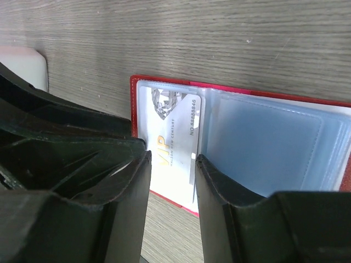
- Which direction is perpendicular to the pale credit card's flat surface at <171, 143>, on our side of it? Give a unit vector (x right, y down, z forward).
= (-0.62, 0.24, -0.75)
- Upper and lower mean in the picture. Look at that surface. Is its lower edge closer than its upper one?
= No.
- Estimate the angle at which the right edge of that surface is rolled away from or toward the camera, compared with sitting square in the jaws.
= 38° toward.
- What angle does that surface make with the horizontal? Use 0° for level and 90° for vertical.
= 1°.
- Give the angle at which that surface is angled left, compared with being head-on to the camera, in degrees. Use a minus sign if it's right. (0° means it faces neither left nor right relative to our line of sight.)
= 41
